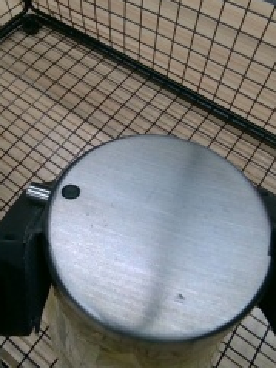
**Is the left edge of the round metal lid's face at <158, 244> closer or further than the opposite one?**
closer

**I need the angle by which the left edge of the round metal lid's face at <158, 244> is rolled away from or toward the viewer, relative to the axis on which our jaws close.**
2 degrees toward

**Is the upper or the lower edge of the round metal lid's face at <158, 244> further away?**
upper

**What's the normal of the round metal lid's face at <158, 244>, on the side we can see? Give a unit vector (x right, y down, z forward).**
x=0.10, y=-0.57, z=-0.81

